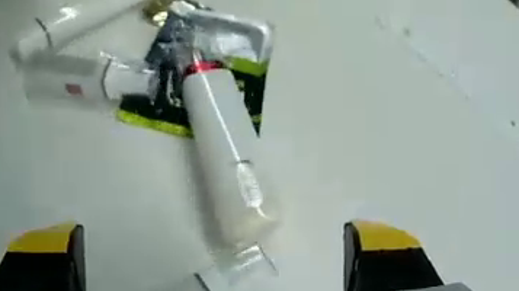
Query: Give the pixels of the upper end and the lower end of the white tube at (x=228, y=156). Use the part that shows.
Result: (x=207, y=67) and (x=249, y=244)
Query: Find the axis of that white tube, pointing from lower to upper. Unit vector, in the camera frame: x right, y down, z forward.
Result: (-0.26, -0.88, 0.40)
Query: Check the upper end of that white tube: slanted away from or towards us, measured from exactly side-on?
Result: away
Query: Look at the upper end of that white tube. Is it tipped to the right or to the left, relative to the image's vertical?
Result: left
